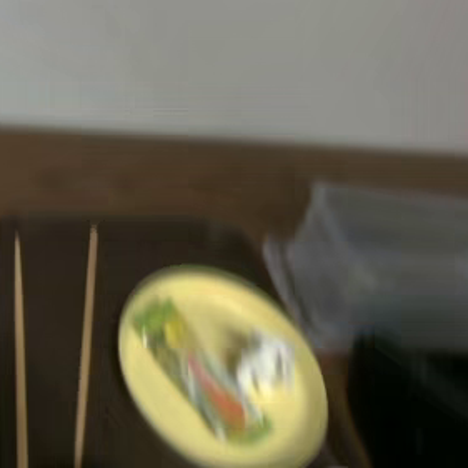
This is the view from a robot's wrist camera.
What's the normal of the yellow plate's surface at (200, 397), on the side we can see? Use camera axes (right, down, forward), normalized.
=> x=0.36, y=-0.67, z=-0.65
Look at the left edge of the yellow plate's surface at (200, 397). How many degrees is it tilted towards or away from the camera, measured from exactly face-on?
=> towards by 22°
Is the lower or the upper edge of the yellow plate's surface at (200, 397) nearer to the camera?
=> lower
